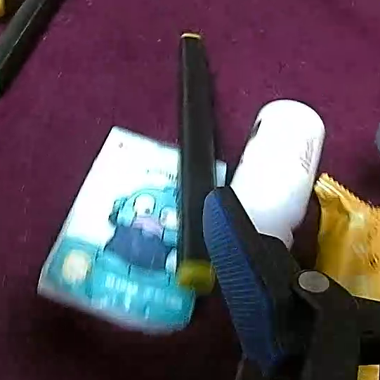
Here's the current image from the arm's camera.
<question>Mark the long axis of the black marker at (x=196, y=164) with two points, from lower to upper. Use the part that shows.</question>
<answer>(x=188, y=294) and (x=196, y=32)</answer>
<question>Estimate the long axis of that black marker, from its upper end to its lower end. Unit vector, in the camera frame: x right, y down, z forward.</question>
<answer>[-0.03, 0.78, -0.62]</answer>
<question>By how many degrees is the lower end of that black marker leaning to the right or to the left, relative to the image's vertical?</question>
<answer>to the left by 2°</answer>
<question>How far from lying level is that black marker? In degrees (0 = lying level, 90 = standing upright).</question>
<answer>11°</answer>
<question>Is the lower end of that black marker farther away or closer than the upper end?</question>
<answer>closer</answer>
